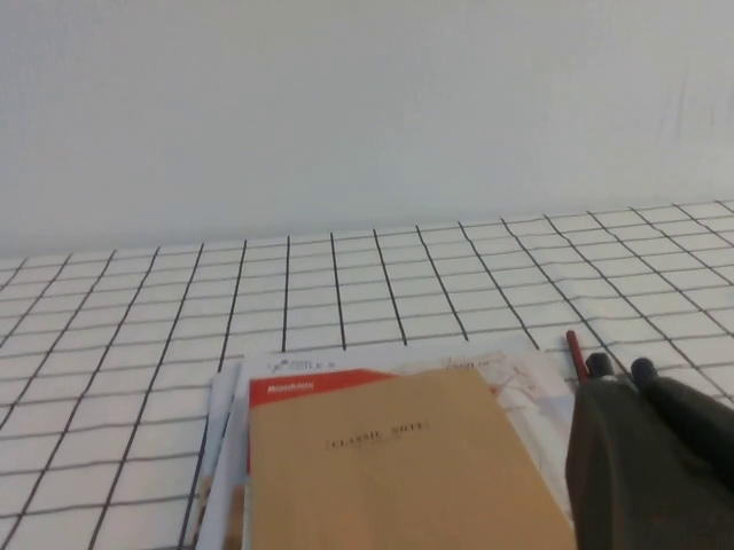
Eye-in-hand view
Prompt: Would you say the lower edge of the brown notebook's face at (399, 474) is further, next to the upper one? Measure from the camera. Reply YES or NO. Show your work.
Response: Normal (right, down, forward): x=-0.10, y=-0.91, z=-0.41
Result: NO

